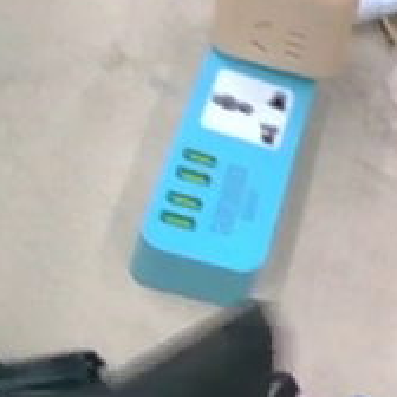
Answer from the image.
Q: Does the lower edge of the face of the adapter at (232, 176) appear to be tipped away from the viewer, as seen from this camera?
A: nope
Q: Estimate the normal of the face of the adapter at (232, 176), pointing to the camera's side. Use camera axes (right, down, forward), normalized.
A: x=0.14, y=-0.52, z=-0.84
